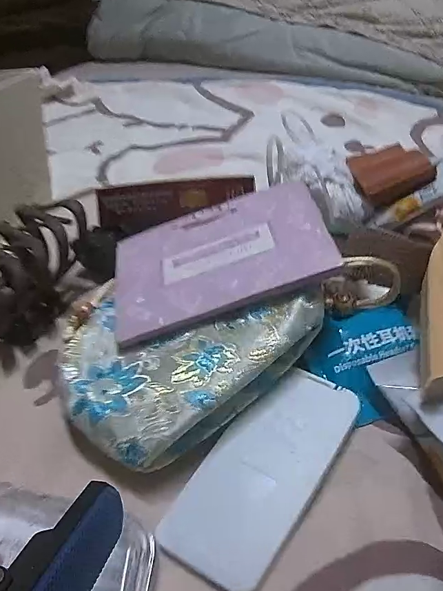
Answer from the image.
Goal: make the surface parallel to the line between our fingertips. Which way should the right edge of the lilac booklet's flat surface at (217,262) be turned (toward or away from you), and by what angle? Turn it away from me by 10°
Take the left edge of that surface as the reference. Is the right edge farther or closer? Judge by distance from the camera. Closer
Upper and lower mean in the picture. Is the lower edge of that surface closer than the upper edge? Yes
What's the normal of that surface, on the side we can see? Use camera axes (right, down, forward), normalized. (-0.31, -0.64, -0.70)
